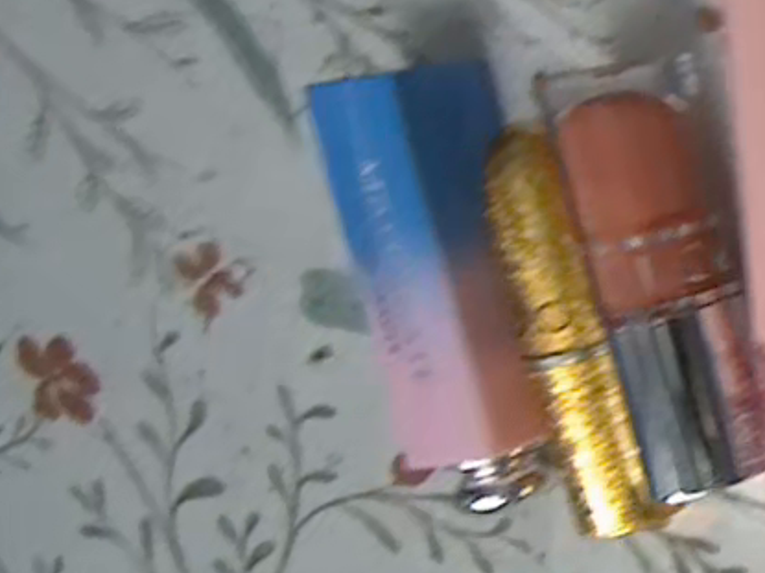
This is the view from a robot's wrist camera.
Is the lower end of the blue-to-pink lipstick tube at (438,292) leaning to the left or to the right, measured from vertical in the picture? to the right
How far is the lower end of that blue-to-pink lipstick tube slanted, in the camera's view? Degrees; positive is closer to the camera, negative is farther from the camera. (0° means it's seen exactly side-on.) -5
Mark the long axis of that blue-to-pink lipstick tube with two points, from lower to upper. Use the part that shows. (488,512) and (388,68)
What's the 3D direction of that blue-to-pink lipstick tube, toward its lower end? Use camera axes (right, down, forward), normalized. [0.20, 0.98, 0.07]
